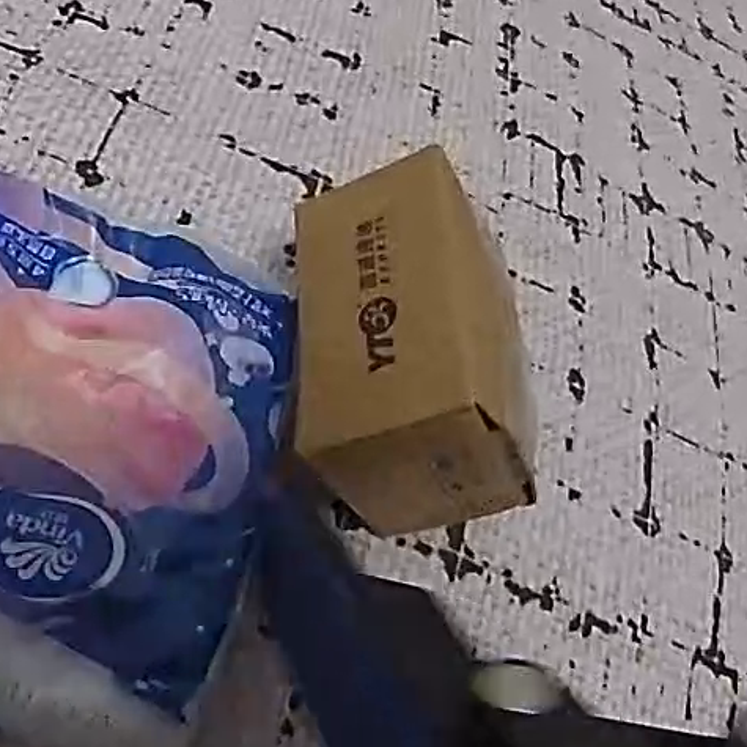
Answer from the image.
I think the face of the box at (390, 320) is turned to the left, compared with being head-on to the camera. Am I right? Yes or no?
yes
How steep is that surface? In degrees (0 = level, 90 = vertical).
48 degrees
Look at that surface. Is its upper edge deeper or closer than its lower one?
deeper
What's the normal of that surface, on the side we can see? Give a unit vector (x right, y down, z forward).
[-0.39, -0.50, -0.77]
